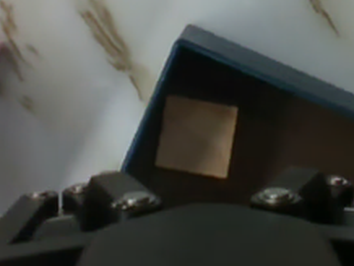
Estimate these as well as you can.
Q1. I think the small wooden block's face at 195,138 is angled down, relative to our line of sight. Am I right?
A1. Yes

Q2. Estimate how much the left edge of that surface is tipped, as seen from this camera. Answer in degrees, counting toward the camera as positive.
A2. -3

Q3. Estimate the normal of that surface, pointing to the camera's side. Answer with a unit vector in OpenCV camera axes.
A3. x=-0.08, y=0.18, z=-0.98

